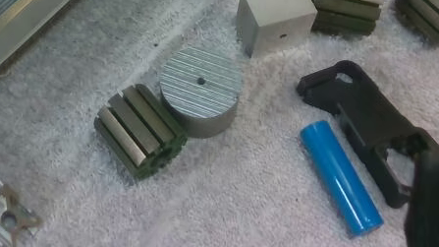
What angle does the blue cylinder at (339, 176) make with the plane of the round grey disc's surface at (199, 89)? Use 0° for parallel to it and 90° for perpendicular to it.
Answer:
2 degrees.
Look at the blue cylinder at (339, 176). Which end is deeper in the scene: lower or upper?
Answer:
Upper.
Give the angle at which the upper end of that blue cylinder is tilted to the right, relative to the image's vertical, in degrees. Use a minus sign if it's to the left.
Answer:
-28
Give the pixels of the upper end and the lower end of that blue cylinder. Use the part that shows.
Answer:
(311, 124) and (369, 232)
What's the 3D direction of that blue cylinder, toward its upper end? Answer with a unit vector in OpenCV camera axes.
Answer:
[-0.38, -0.87, 0.32]
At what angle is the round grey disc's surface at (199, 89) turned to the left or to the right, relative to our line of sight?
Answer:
6 degrees right.
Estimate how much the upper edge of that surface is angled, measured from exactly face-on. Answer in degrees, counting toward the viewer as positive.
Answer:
-29
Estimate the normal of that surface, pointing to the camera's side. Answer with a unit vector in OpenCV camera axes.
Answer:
[0.13, -0.43, -0.89]
